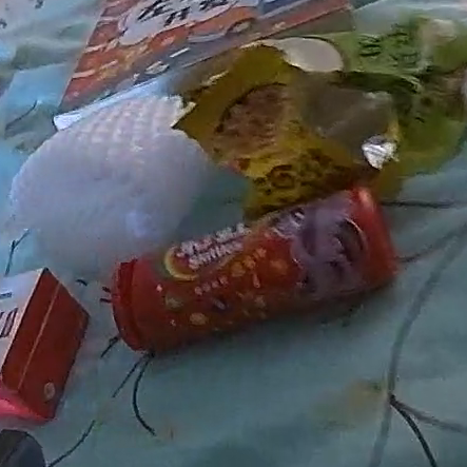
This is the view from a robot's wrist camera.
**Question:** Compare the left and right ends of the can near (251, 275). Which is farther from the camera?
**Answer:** left

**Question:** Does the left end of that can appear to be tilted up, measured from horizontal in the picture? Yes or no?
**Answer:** no

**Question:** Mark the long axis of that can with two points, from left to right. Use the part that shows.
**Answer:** (114, 320) and (388, 230)

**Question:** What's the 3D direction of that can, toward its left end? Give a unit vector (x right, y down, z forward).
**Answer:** (-0.91, 0.32, 0.27)

